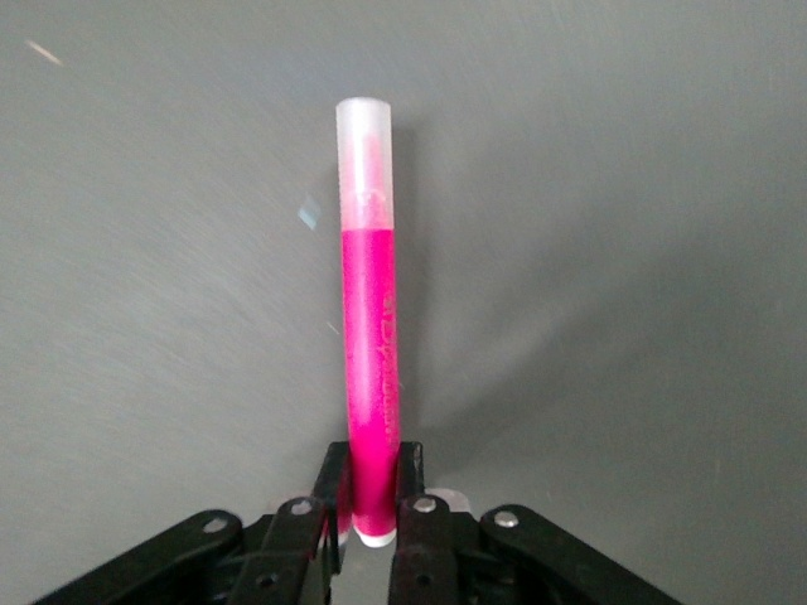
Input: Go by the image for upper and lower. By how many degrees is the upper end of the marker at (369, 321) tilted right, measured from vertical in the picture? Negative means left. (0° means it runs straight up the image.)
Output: -2
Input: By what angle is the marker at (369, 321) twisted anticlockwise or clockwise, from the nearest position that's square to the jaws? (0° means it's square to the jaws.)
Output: 0°
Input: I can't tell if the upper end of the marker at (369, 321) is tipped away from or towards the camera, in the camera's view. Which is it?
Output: towards
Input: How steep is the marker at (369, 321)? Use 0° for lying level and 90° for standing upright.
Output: 0°
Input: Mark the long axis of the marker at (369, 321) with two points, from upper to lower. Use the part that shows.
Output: (363, 98) and (377, 547)
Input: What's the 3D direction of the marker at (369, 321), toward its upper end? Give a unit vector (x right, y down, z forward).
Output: [-0.02, -1.00, -0.09]
